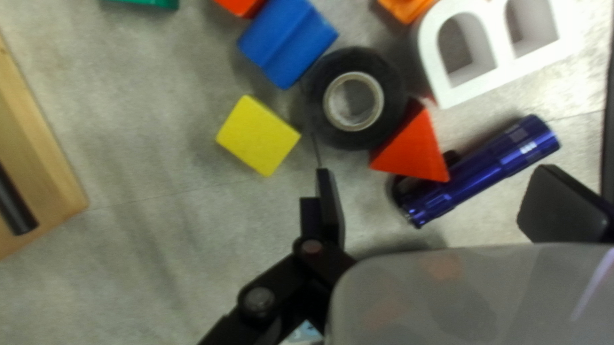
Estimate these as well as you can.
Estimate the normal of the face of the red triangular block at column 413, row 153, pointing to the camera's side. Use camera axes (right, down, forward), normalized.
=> [-0.14, 0.37, -0.92]
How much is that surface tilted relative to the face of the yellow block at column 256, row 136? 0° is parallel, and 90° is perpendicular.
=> 1°
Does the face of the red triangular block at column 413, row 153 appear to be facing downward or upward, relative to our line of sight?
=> downward
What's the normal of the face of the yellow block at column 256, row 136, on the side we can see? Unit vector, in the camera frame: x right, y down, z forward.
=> [-0.12, 0.37, -0.92]
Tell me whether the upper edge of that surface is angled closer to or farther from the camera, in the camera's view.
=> closer to the camera
